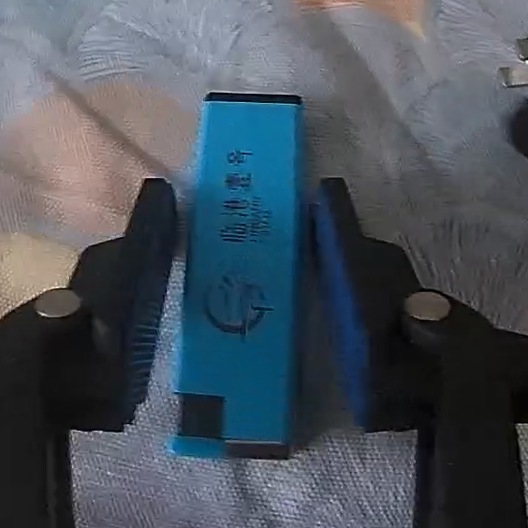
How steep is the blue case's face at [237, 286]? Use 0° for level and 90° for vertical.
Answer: 3°
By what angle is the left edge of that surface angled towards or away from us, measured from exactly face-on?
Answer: 3° away from us
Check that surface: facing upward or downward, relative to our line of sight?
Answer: Upward
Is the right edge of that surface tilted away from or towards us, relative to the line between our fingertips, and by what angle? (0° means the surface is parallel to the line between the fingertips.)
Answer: 4° towards us
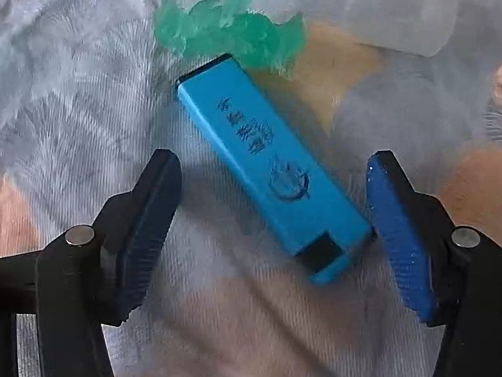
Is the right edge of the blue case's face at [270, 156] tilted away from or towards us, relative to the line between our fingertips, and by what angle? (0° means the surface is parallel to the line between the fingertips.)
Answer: 5° away from us
